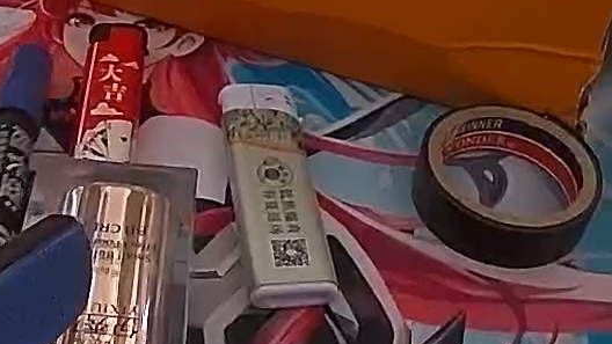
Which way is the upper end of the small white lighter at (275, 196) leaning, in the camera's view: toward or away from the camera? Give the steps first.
Ends: upper (252, 80); lower (300, 311)
Axis, lower to upper (right, down, forward): x=-0.17, y=-0.72, z=0.67
Result: Away
